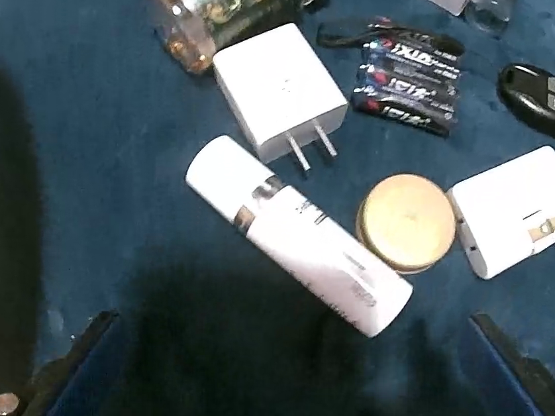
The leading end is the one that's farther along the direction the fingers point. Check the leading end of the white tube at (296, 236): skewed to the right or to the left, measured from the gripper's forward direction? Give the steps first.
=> Ends: left (198, 152); right (395, 318)
Axis, right to left (right, down, forward): x=-0.76, y=-0.63, z=0.17
Fingers: x=0.04, y=-0.27, z=0.96
Result: To the left.
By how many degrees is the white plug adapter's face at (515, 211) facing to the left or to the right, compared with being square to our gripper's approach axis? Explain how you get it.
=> Normal (right, down, forward): x=0.02, y=-0.29, z=-0.96
Fingers: x=0.04, y=-0.27, z=0.96
Result: To the right by 4 deg.
